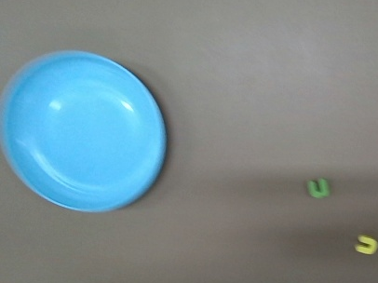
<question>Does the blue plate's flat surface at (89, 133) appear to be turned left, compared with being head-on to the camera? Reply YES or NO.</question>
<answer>YES</answer>
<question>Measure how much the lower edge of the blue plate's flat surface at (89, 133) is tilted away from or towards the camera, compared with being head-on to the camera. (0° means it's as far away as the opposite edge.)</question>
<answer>5 degrees away from the camera</answer>
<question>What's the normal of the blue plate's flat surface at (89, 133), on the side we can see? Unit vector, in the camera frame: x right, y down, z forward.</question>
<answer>x=-0.27, y=0.09, z=-0.96</answer>
